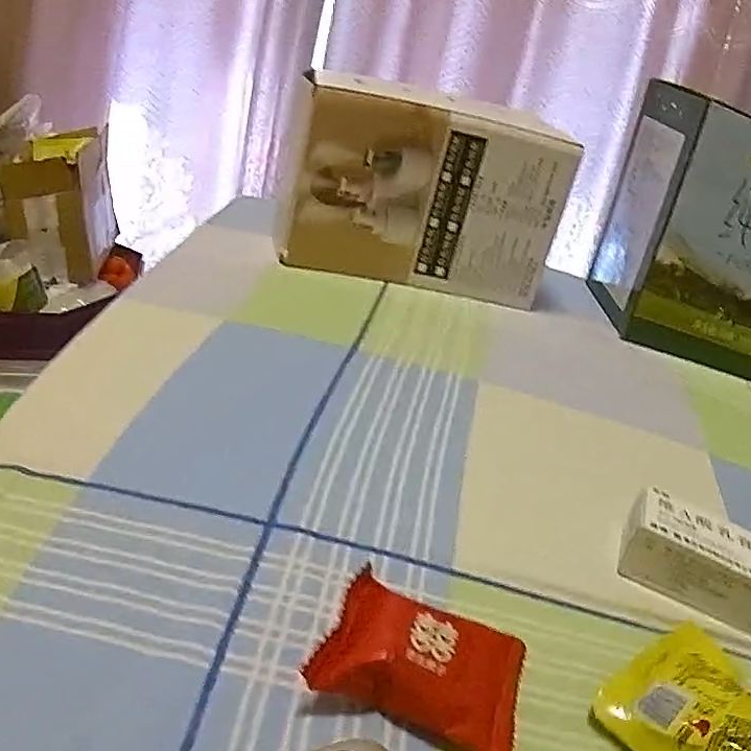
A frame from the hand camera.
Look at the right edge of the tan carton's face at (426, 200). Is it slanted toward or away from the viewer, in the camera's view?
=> Away
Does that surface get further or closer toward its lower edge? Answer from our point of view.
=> Further
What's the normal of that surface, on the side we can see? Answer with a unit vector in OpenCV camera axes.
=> [0.09, 0.46, -0.88]
